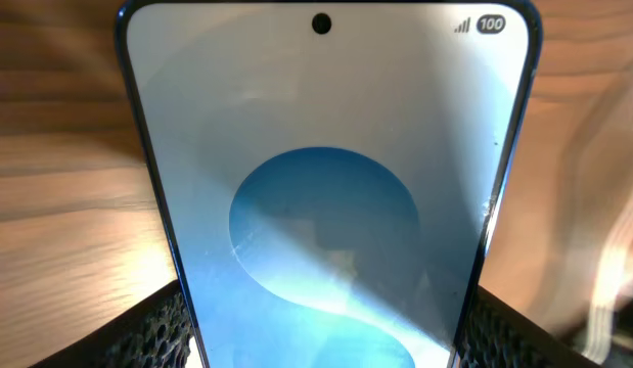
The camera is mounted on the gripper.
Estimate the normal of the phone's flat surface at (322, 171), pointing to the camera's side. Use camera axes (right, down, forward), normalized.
(-0.06, 0.40, -0.91)
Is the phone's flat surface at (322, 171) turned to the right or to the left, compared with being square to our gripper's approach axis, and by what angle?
Left by 1 deg.
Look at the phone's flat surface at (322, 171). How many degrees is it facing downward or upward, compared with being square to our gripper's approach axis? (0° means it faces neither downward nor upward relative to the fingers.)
Up by 2 deg.
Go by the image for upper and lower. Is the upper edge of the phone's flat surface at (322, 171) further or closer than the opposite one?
Closer.
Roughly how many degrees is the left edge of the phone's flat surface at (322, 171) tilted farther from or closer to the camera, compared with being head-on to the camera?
Farther by 3 deg.
